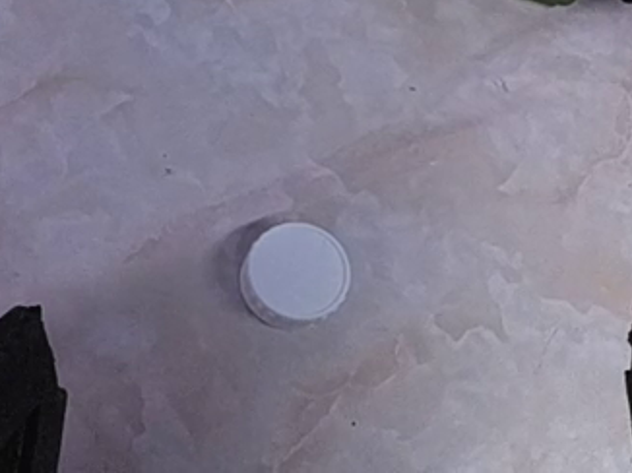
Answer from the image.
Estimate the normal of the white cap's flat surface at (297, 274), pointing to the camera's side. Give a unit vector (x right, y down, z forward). x=0.20, y=-0.33, z=-0.92
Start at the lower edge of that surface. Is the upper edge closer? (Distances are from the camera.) No.
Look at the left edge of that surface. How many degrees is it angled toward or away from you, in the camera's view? 11 degrees toward.
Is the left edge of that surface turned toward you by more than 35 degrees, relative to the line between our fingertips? No.
